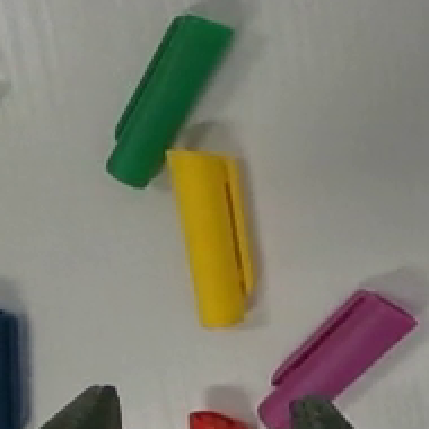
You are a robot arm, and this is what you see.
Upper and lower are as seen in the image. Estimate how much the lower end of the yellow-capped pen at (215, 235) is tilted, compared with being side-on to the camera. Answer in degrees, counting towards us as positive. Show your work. Ends: lower (229, 325); upper (200, 145)
Axis, upper to lower (right, down, forward): (0.16, 0.98, 0.12)
Result: -8
